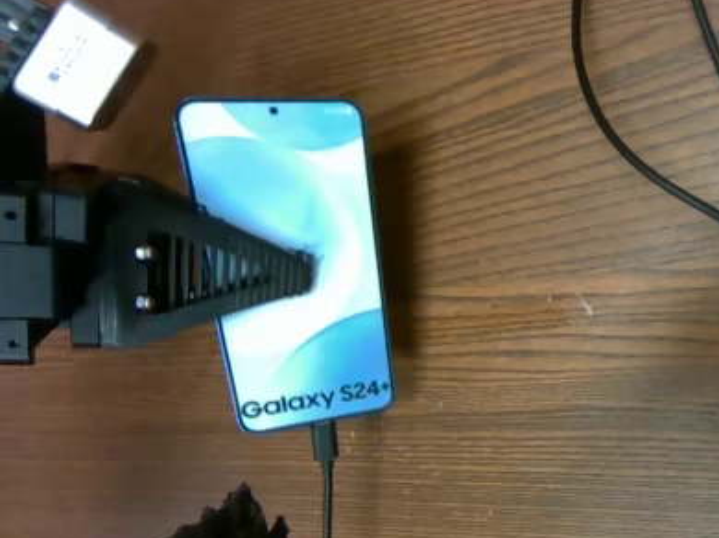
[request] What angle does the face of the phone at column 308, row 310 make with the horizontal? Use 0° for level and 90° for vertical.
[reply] 39°.
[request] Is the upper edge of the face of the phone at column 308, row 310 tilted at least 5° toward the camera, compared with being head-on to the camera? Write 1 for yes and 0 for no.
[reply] 1
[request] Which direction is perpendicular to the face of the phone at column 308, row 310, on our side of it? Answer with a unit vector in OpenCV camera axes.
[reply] [0.05, 0.18, -0.98]
